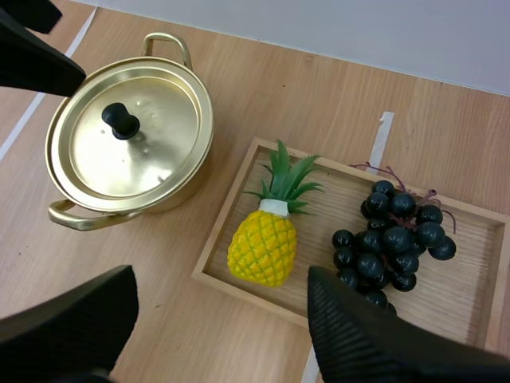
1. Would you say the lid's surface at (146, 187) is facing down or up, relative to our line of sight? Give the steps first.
Normal (right, down, forward): x=-0.14, y=-0.32, z=-0.94
Result: up
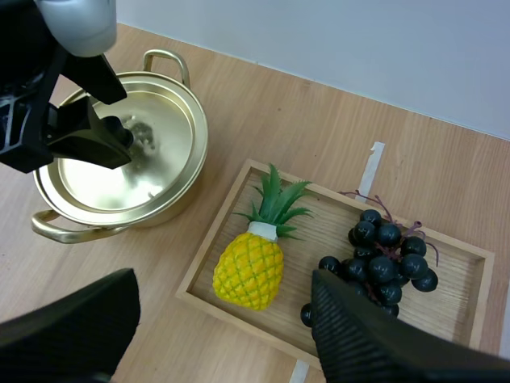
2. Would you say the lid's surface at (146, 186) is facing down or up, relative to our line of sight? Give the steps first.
Normal (right, down, forward): x=-0.07, y=-0.40, z=-0.92
Result: up
